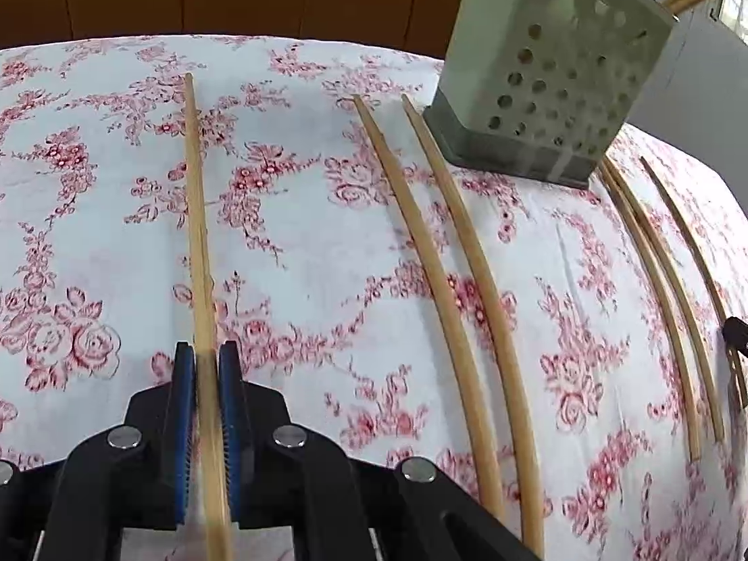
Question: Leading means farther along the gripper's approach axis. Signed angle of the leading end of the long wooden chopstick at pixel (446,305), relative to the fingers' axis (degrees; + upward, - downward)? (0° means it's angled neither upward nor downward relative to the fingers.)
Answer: 36

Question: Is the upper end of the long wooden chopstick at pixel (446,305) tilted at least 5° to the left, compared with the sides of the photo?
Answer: yes

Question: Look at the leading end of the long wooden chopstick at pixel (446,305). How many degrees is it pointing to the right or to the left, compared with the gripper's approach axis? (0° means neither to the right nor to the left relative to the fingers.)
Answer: 0°

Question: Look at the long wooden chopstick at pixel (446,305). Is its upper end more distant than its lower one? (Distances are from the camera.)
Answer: yes

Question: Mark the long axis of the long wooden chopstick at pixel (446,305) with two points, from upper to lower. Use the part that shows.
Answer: (354,96) and (495,524)

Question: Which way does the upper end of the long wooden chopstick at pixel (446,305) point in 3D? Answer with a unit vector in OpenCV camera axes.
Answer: (-0.24, -0.82, 0.52)

